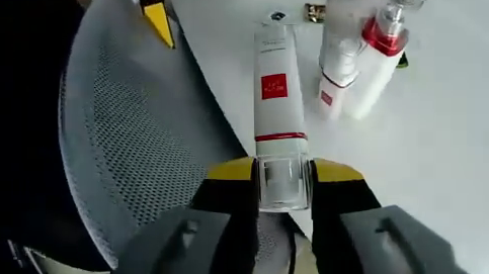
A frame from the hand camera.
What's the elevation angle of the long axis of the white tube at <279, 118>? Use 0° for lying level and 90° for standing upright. 9 deg
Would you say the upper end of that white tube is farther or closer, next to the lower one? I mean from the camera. Farther
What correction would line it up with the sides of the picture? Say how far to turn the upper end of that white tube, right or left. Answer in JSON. {"turn": "right", "degrees": 5}
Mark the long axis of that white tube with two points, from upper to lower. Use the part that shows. <272, 24> and <288, 211>
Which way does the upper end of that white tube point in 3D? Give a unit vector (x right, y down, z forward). [-0.02, -0.98, 0.21]
